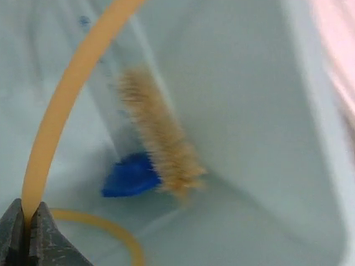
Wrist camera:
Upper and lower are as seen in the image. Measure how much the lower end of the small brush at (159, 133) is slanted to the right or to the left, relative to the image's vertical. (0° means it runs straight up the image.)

27° right

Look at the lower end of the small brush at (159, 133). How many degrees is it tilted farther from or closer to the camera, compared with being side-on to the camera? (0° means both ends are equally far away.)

2° farther

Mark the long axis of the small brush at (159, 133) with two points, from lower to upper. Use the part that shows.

(192, 198) and (127, 69)

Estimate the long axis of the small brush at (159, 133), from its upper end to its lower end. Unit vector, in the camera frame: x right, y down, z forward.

(0.44, 0.90, 0.05)

